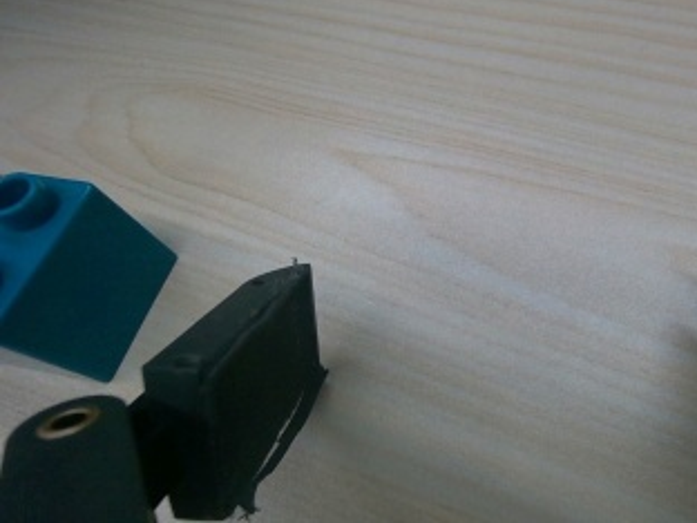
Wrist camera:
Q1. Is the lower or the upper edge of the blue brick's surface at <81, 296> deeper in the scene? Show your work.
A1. Normal (right, down, forward): (0.93, 0.16, -0.33)
Result: lower

